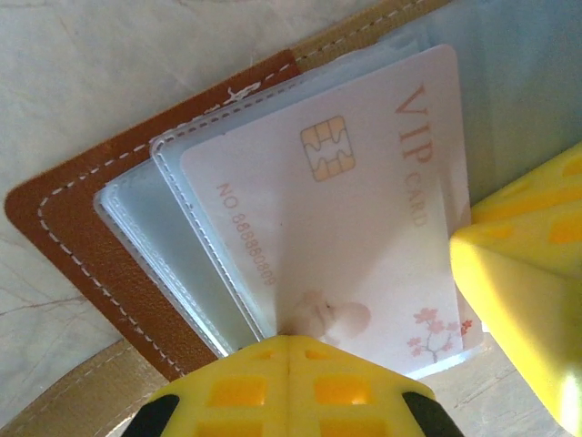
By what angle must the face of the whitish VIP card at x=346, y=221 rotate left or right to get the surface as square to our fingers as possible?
turn it 10° left
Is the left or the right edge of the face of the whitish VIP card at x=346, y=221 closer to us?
left
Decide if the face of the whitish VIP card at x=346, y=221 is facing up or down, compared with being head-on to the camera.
down
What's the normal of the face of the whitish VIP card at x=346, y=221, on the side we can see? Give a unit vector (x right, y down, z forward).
[0.18, 0.42, -0.89]
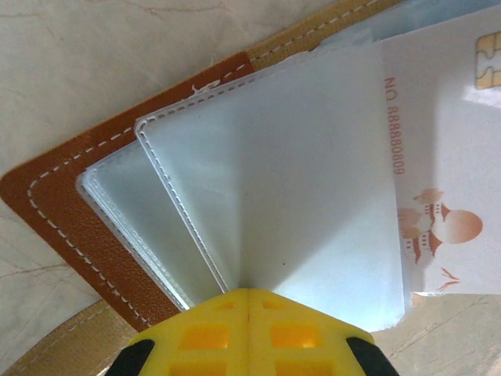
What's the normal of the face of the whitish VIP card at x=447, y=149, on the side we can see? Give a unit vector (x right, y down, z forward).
[-0.02, 0.49, -0.87]
